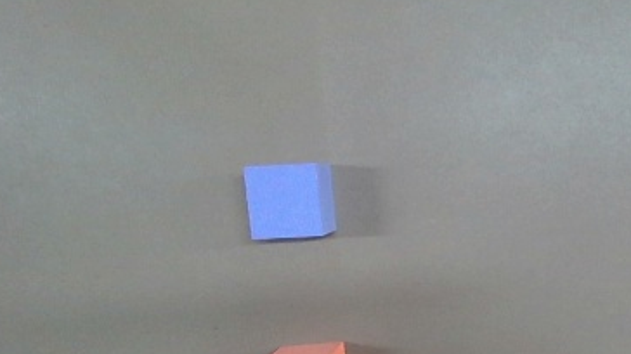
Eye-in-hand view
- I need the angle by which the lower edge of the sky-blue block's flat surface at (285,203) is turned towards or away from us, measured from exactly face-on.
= Away by 4°
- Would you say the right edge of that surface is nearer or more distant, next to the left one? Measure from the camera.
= Nearer
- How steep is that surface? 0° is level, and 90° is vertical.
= 1°
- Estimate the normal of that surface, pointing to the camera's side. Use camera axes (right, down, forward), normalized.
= [-0.26, 0.03, -0.97]
